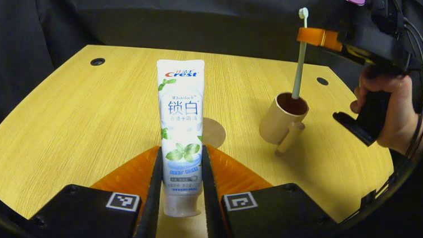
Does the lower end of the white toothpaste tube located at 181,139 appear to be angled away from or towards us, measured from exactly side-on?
away from us
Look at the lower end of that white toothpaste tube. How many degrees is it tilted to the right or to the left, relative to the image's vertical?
0 degrees
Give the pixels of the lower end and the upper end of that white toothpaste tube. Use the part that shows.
182,217 and 181,59
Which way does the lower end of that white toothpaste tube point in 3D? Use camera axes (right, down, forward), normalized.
[0.01, 1.00, 0.08]
